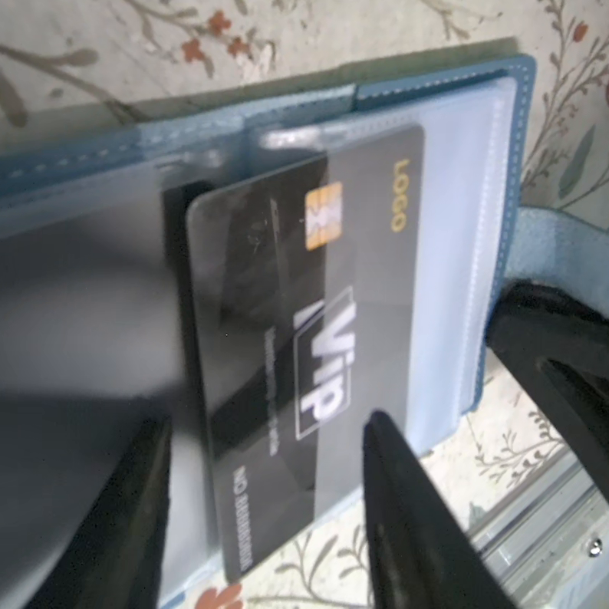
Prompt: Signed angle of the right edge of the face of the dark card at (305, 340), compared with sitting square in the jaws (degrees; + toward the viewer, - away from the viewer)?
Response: -32

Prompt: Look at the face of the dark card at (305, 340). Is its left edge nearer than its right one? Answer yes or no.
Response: Yes

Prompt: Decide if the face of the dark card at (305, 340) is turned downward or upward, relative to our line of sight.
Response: Down

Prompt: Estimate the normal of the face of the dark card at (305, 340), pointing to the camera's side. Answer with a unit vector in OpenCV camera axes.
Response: x=0.60, y=0.46, z=-0.66

